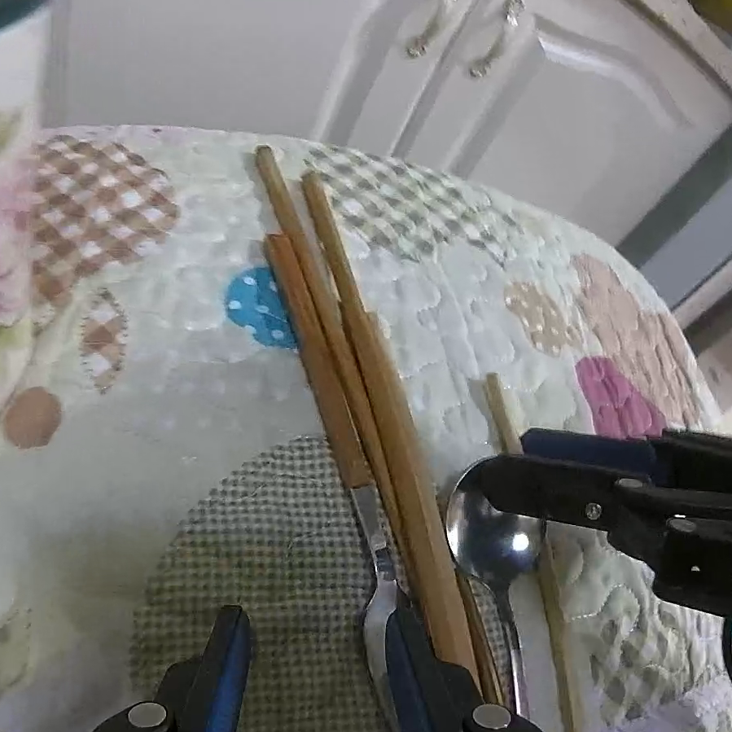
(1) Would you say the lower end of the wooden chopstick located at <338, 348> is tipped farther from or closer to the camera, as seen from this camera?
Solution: closer
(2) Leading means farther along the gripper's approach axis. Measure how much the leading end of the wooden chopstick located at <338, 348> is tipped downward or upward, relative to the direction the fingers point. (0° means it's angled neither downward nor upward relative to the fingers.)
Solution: 57° up
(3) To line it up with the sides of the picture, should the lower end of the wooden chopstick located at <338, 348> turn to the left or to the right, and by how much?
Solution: turn it 20° left
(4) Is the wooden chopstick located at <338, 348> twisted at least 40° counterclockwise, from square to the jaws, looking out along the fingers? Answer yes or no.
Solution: no
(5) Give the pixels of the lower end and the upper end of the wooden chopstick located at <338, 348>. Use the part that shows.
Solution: <407, 556> and <260, 145>
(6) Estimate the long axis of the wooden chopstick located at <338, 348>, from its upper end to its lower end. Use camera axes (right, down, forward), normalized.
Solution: x=0.30, y=0.81, z=-0.50
